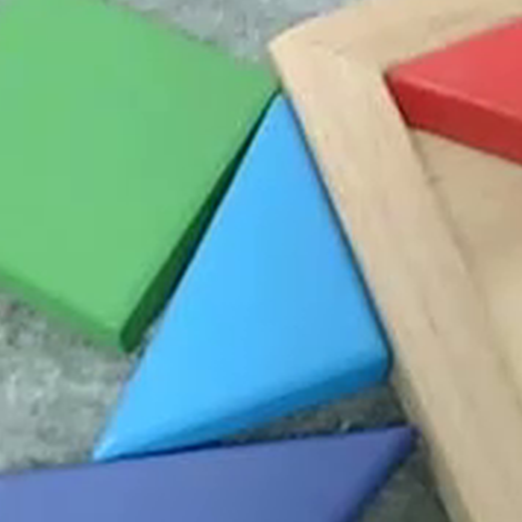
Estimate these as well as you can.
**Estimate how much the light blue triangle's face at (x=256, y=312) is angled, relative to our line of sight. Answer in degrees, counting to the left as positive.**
2

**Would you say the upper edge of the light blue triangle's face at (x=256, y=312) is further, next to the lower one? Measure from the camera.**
yes

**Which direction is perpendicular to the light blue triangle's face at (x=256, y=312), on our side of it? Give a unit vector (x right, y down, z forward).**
(-0.03, -0.47, -0.88)

